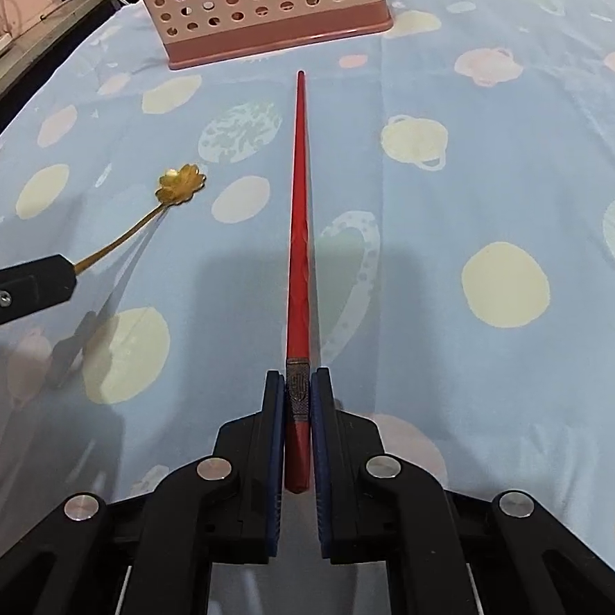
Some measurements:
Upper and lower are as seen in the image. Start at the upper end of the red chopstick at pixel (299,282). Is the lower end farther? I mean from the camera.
no
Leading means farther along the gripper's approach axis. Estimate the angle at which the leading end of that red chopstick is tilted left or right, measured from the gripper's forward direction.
0 degrees
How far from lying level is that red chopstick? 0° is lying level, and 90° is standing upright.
8 degrees
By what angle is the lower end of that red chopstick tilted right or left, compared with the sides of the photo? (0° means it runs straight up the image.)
0 degrees
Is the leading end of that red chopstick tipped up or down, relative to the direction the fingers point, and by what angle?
up by 34 degrees
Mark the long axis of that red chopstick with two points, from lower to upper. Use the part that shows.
(298,493) and (300,71)
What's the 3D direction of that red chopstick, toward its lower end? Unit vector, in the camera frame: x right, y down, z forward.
x=0.01, y=0.79, z=-0.61
